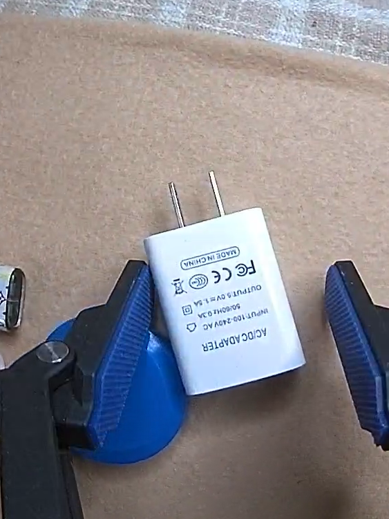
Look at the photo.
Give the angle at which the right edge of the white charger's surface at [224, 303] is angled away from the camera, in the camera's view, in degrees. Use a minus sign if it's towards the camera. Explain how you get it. Normal (right, down, forward): [-0.13, -0.08, -0.99]
Result: -4
